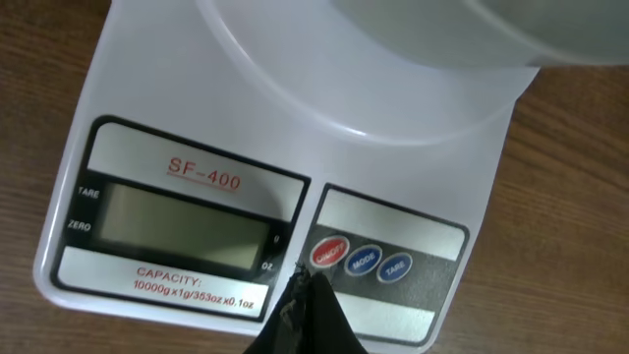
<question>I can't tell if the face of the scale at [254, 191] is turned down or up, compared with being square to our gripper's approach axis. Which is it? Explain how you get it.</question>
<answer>Normal (right, down, forward): x=0.26, y=0.13, z=-0.96
Fingers: x=0.00, y=-0.44, z=0.90
Result: up</answer>
